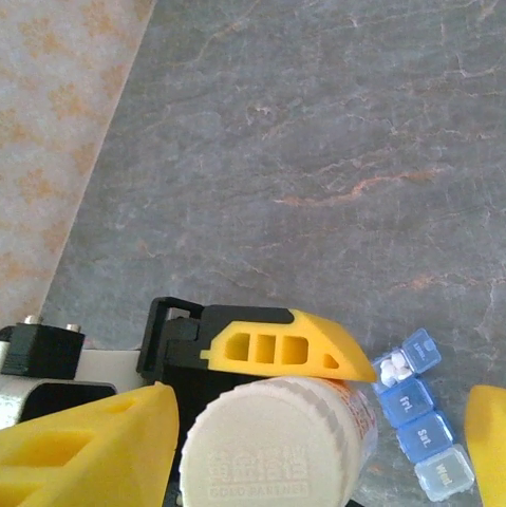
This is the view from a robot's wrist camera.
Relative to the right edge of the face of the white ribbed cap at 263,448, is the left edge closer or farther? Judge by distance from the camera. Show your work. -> Normal (right, down, forward): x=-0.24, y=-0.23, z=-0.94
Result: Farther.
